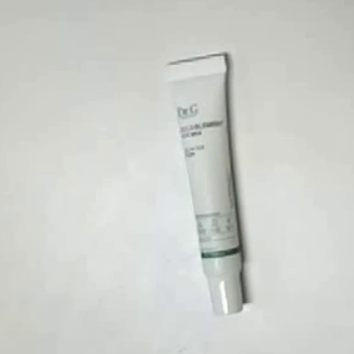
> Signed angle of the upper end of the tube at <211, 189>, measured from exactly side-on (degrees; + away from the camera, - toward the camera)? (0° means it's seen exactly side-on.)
1
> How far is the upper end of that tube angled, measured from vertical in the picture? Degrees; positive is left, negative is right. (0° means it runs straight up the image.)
8
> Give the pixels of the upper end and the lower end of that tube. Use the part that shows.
<193, 58> and <229, 314>
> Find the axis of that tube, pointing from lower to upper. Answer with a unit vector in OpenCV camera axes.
x=-0.15, y=-0.99, z=0.03
